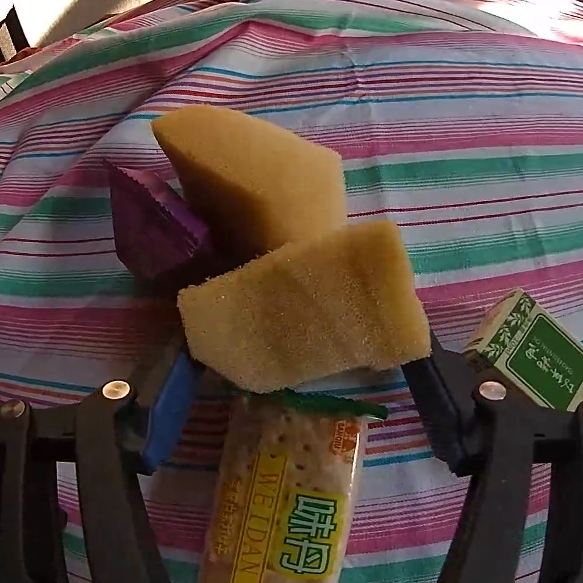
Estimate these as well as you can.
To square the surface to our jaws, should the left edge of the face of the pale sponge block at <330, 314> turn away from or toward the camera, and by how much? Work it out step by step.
Normal (right, down, forward): (-0.24, 0.07, -0.97)
Line between the fingertips: (1.00, 0.01, -0.03)
Result: turn it 12° toward the camera
